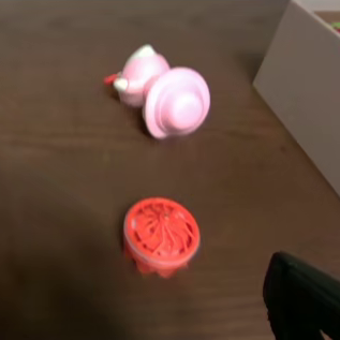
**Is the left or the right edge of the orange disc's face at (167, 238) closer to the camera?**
Left.

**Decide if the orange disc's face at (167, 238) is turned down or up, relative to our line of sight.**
Up.

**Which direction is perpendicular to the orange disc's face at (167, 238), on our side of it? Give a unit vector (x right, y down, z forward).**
x=0.21, y=-0.62, z=-0.75

